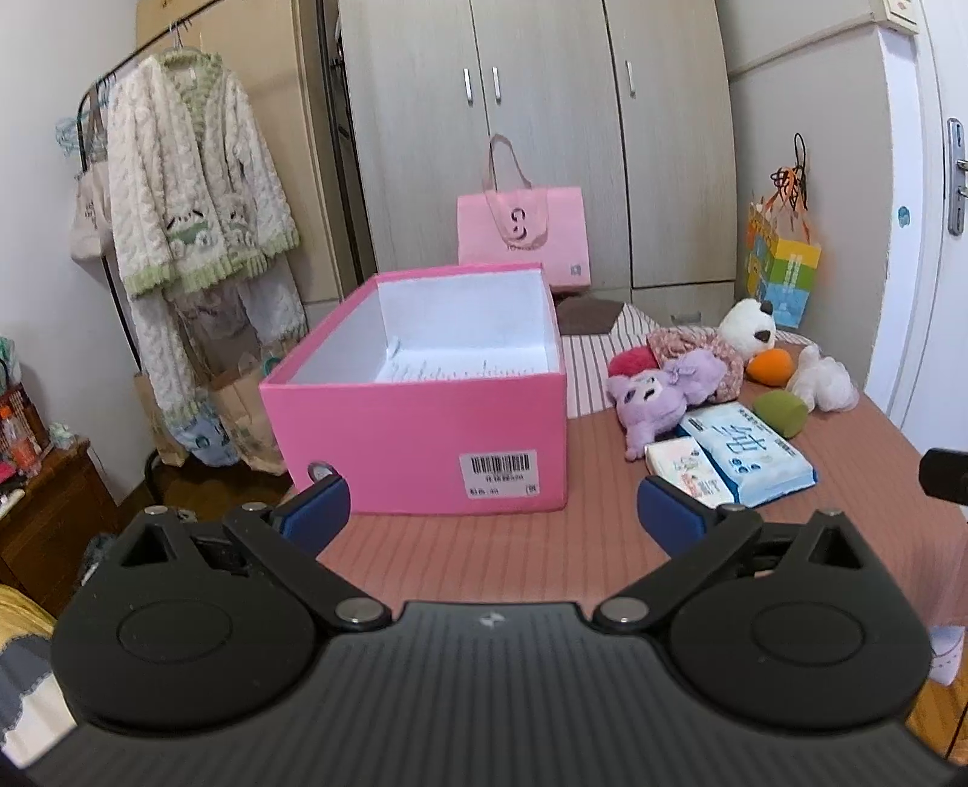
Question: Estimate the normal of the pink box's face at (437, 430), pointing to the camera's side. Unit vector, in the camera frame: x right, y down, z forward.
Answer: [-0.08, 0.51, -0.86]

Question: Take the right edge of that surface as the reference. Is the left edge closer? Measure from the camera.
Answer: Nope.

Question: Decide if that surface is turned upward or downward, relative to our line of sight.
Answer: Down.

